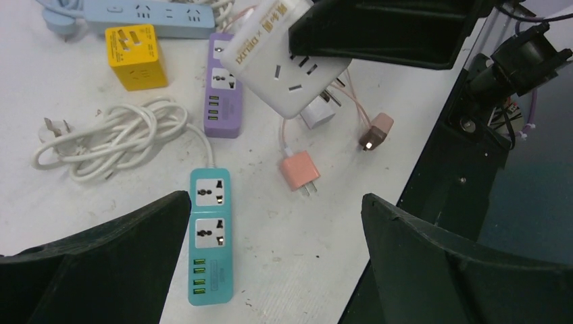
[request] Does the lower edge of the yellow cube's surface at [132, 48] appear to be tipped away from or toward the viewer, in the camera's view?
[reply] Toward.
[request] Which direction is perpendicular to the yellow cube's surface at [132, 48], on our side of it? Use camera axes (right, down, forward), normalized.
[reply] (0.15, -0.30, -0.94)
